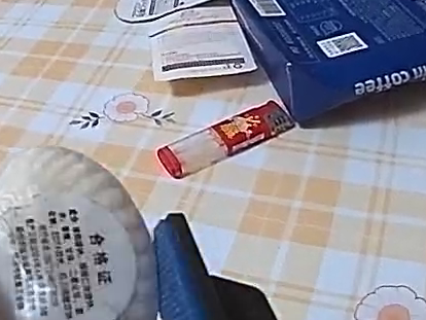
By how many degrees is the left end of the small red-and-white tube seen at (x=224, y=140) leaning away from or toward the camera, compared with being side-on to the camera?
18° toward the camera
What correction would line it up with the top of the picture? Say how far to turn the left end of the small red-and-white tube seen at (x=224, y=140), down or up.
Turn it 24° up
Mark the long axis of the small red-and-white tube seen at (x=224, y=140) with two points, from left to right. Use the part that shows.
(x=159, y=168) and (x=288, y=110)
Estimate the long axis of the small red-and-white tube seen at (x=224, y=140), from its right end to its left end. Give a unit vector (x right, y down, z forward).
x=-0.88, y=0.39, z=-0.27
